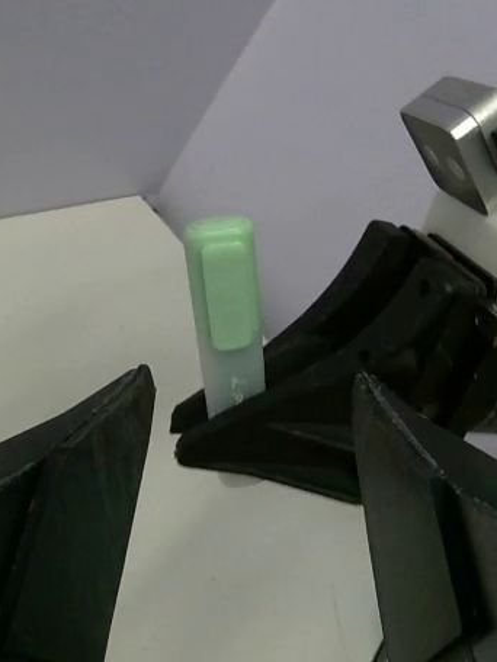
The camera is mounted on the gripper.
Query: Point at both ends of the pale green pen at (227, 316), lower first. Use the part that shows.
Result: (238, 414) and (216, 217)
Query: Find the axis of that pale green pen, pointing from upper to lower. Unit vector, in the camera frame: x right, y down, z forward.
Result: (0.07, 0.79, 0.60)
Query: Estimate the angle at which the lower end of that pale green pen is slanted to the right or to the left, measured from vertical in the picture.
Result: Right by 6°
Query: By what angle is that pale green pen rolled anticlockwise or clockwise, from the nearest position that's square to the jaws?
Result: Anticlockwise by 3°
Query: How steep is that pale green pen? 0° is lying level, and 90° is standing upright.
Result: 53°
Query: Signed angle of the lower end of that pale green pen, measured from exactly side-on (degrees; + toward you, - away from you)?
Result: -37
